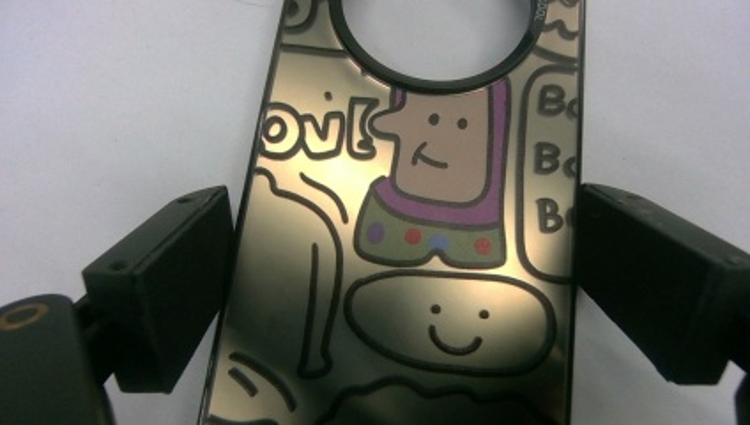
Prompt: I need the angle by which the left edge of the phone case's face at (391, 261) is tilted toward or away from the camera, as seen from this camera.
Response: 3 deg toward

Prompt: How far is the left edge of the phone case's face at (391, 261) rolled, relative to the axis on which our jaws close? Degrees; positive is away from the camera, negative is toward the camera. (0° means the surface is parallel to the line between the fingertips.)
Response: 0

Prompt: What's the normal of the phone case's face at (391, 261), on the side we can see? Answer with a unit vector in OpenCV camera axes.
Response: x=0.01, y=-0.22, z=-0.98

